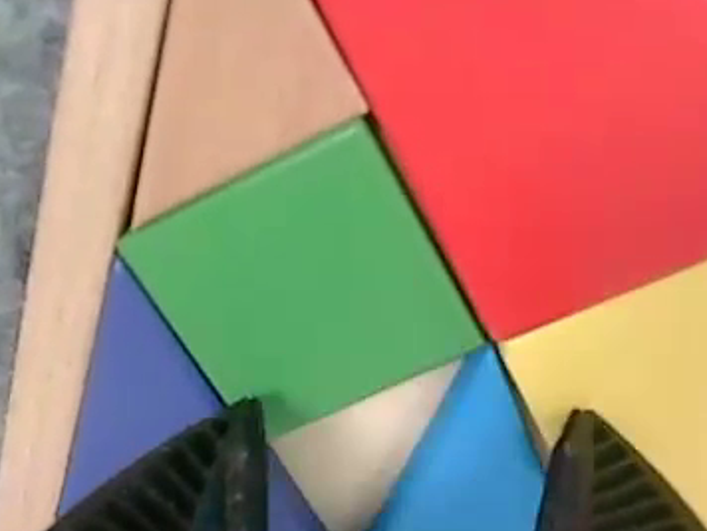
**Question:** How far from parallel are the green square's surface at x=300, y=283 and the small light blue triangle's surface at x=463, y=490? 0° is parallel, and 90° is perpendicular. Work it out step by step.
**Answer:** Normal (right, down, forward): [0.01, 0.46, -0.89]
Other normal: [-0.05, 0.41, -0.91]
Result: 5 degrees

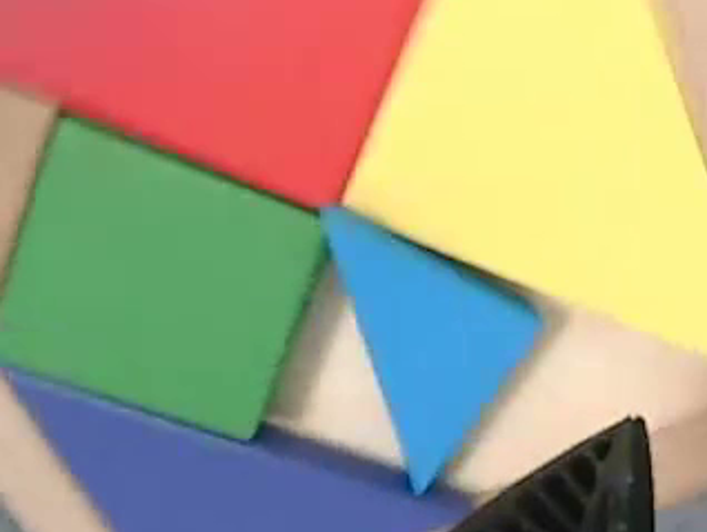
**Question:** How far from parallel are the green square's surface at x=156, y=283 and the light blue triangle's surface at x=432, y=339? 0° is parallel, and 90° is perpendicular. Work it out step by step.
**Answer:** Normal (right, down, forward): [-0.13, 0.33, -0.94]
Other normal: [-0.14, 0.33, -0.93]
Result: 1 degree

